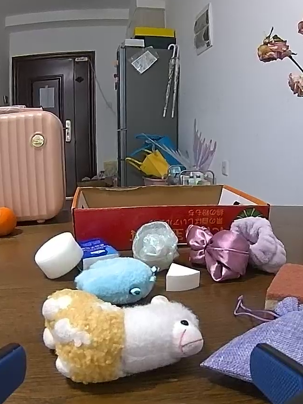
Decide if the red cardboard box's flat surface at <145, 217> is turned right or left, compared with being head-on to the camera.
Right.
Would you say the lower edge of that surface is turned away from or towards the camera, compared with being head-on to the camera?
Away.
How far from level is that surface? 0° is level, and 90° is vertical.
88 deg.
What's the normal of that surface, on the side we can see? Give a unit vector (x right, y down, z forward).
x=0.16, y=0.22, z=-0.96
